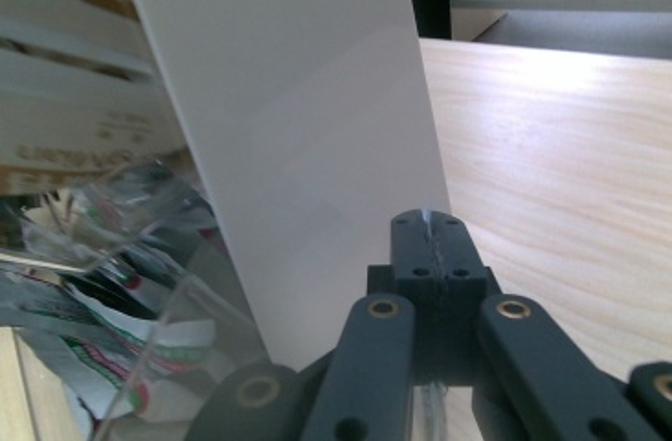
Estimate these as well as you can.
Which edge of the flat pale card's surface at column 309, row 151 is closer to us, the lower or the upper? The upper edge.
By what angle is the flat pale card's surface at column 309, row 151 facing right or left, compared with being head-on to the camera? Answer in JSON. {"direction": "right", "degrees": 36}
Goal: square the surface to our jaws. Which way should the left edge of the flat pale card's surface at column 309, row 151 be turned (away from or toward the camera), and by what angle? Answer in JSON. {"turn": "away", "degrees": 45}
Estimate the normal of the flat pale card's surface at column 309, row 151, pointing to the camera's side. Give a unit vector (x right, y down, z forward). [0.62, 0.34, -0.70]
